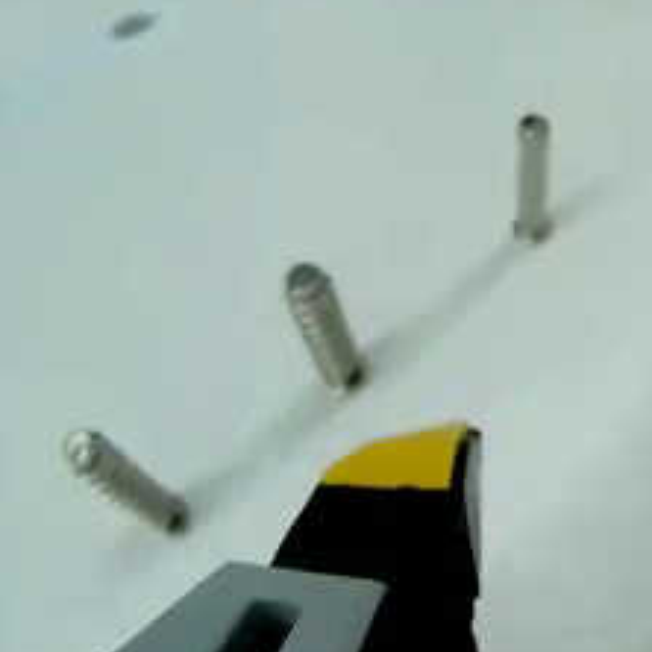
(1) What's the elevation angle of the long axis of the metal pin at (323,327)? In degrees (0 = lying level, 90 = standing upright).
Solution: 88°
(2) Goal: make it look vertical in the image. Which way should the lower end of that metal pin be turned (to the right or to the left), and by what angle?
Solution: turn it to the left by 23°
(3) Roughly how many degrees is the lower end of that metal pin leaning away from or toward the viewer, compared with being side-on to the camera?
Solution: away from the viewer by 53°
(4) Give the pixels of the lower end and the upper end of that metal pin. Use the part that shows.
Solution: (351,388) and (298,265)
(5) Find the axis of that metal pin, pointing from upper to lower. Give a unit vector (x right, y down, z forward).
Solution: (0.23, 0.57, 0.79)
